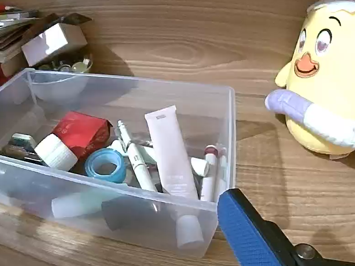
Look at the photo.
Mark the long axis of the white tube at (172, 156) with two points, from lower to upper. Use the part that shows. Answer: (183, 203) and (159, 109)
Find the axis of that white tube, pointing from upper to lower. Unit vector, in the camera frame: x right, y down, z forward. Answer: (0.24, 0.80, -0.55)
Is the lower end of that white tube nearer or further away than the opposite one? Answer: Nearer.
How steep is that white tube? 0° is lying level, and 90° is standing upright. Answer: 18 degrees.
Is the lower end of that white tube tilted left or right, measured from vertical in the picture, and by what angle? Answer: 14 degrees right.
